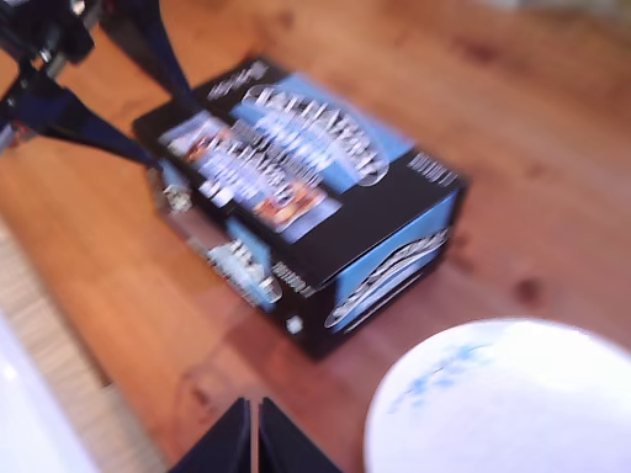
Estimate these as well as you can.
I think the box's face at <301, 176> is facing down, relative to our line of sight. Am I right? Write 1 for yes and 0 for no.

0

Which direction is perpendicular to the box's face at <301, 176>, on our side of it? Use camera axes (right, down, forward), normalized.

[0.02, -0.68, -0.73]

